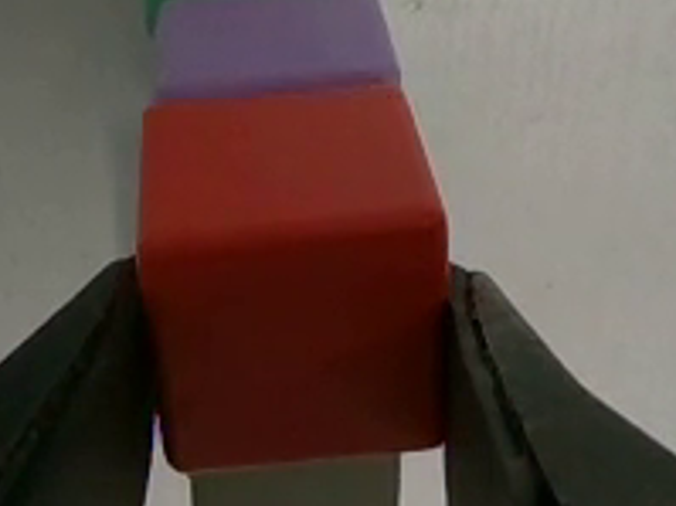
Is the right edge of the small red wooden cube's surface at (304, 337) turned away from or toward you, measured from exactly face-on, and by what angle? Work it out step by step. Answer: Normal (right, down, forward): [0.09, 0.53, -0.85]
Result: 5 degrees away.
